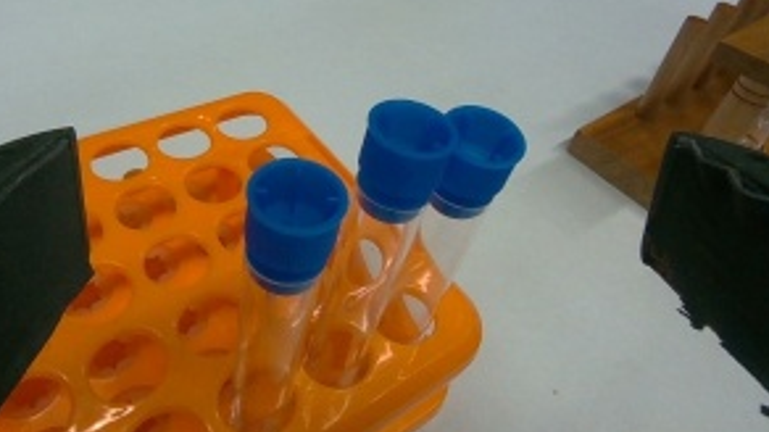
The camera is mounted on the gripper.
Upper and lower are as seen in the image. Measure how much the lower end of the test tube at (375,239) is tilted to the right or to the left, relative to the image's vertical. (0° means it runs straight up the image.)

18° left.

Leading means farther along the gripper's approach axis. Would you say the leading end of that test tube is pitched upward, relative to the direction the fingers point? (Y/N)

N

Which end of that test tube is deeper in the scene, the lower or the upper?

Lower.

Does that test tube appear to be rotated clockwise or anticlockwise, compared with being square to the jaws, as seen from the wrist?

Clockwise.

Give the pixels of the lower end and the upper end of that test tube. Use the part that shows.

(328,385) and (420,103)

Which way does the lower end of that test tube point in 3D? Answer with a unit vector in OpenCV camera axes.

(-0.23, 0.67, 0.70)

